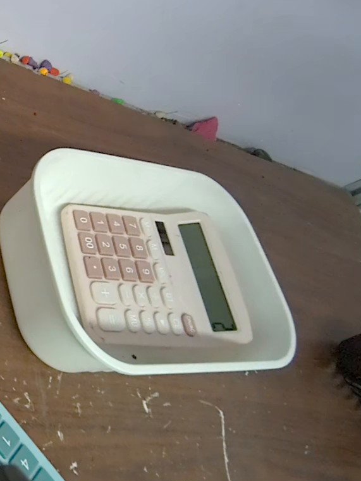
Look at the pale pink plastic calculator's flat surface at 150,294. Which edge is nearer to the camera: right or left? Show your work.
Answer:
Normal (right, down, forward): x=0.70, y=-0.37, z=-0.60
Result: The left edge.
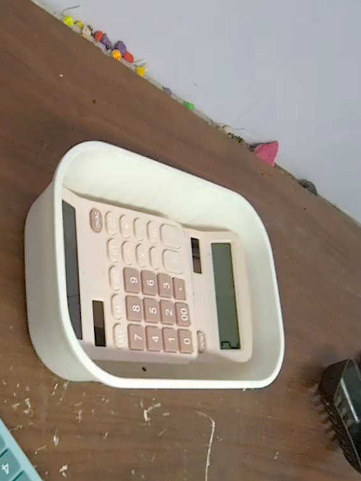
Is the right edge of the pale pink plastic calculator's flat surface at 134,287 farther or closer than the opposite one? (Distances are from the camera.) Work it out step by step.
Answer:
Normal (right, down, forward): x=0.67, y=-0.35, z=-0.65
Result: Farther.
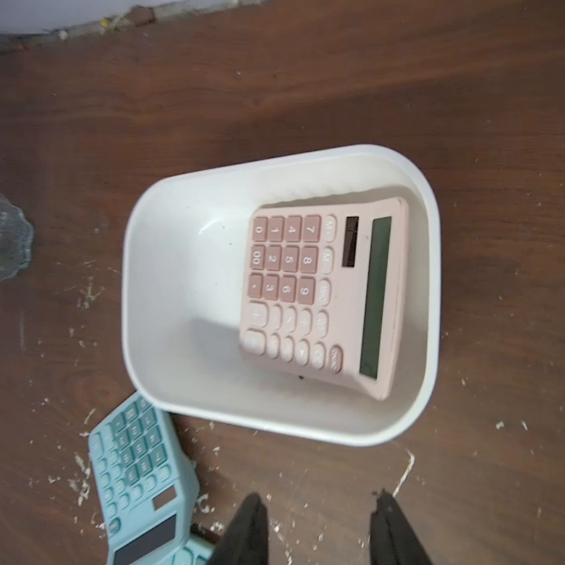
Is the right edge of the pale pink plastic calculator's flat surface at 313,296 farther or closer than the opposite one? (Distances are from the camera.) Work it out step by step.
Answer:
Normal (right, down, forward): x=-0.61, y=-0.07, z=-0.79
Result: Closer.
